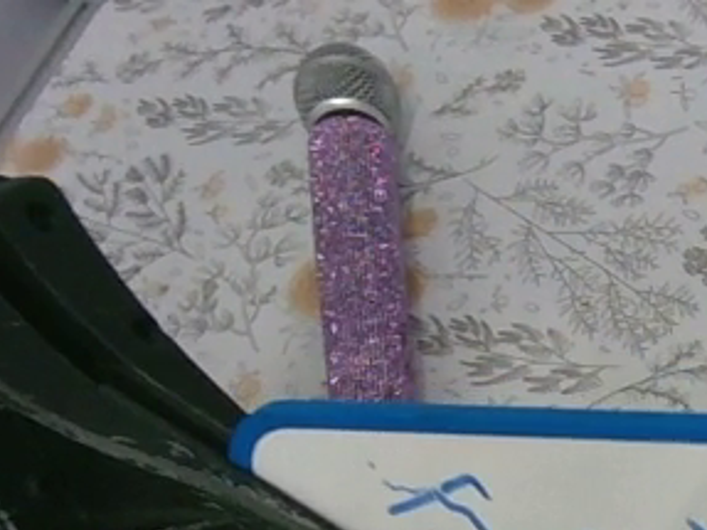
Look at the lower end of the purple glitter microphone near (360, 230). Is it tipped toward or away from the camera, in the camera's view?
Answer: Toward.
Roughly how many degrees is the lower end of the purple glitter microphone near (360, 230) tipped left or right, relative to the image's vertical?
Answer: Right by 5°.
